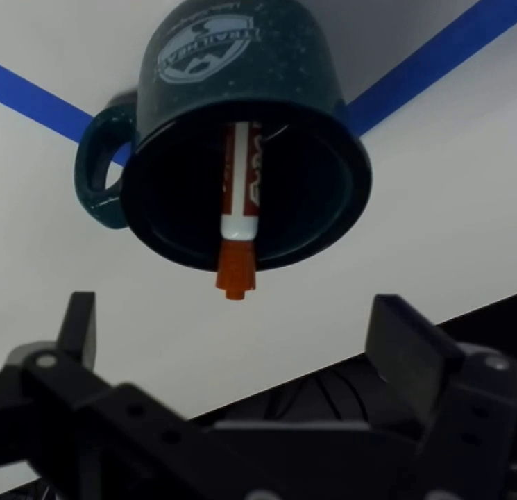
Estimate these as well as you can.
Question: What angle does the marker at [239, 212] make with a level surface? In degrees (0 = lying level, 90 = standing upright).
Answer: 44 deg

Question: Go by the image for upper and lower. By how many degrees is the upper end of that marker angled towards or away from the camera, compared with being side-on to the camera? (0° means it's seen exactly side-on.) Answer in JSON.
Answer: {"direction": "towards", "degrees": 6}

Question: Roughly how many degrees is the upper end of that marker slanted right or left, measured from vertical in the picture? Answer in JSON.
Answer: {"direction": "right", "degrees": 3}

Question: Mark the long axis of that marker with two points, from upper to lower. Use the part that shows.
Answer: [244, 122] and [234, 299]

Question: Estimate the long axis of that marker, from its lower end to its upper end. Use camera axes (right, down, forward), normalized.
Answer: x=0.06, y=-0.98, z=-0.17

